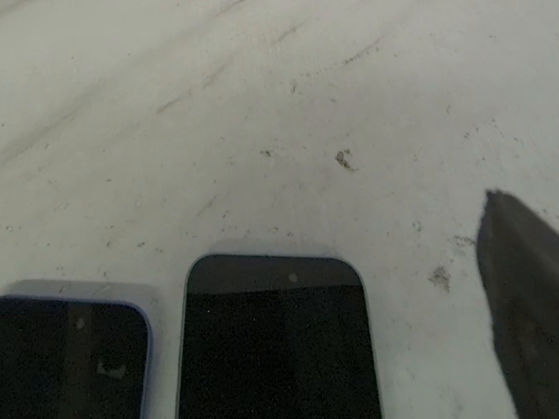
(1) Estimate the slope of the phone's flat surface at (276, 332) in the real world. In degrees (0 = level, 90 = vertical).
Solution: 1 degree.
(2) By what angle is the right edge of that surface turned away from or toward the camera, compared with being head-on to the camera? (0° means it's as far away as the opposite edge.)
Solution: 1 degree away from the camera.
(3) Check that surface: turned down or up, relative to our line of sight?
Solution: Up.
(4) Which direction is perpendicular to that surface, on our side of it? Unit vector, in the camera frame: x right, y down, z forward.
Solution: (0.03, -0.40, -0.92)
